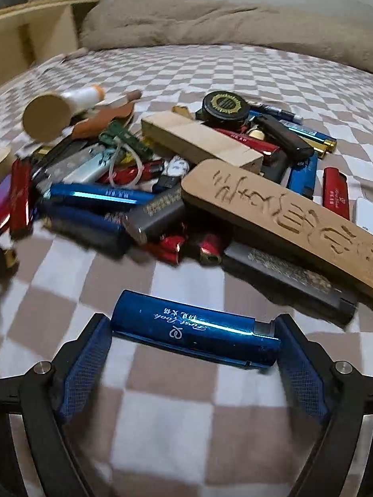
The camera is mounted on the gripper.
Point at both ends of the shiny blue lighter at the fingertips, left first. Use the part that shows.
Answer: (114, 307) and (279, 351)
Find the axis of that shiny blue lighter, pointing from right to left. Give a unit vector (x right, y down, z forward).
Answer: [-0.95, -0.19, 0.26]
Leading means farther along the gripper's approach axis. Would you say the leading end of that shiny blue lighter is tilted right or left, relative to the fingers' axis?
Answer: left
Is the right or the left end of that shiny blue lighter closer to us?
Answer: the right end
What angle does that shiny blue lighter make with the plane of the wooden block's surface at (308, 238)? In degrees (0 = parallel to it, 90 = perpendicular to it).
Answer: 7°
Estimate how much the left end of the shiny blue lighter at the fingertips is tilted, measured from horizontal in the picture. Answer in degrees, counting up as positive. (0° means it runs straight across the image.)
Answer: 15
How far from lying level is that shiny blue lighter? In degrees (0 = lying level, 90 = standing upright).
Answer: 2°
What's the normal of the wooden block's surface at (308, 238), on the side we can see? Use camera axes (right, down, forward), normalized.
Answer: [0.01, -0.57, -0.82]
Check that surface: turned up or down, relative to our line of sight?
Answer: up
